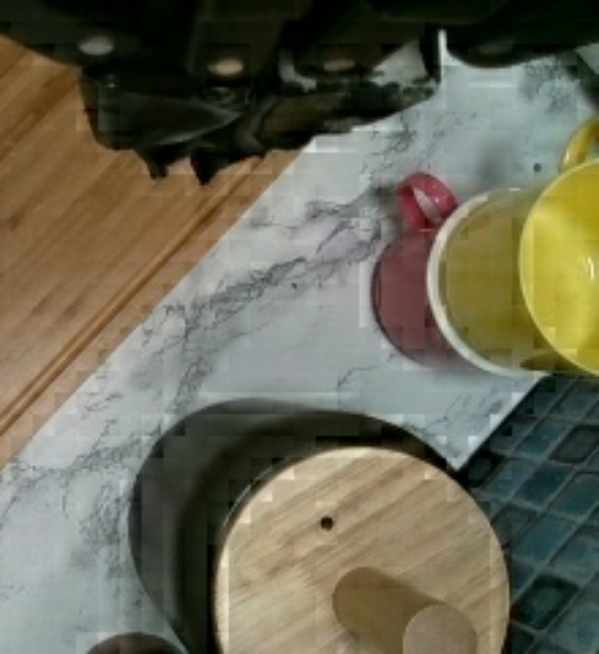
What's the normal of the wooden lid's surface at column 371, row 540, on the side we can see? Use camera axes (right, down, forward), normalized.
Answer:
[0.38, -0.09, -0.92]
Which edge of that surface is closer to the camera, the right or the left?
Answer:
left
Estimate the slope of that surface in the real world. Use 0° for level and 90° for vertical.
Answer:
5 deg
